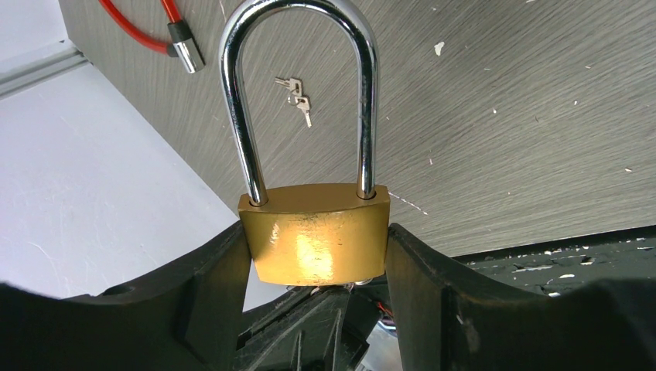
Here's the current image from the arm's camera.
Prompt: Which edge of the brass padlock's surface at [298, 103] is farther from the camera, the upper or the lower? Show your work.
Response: Normal (right, down, forward): x=-0.58, y=0.60, z=-0.55
Result: Lower.

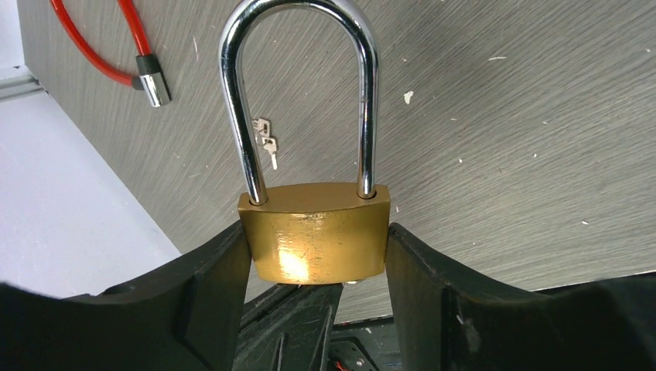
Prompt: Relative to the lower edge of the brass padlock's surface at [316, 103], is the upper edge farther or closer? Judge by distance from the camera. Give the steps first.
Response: Normal (right, down, forward): x=-0.53, y=0.47, z=-0.70
Result: Closer.

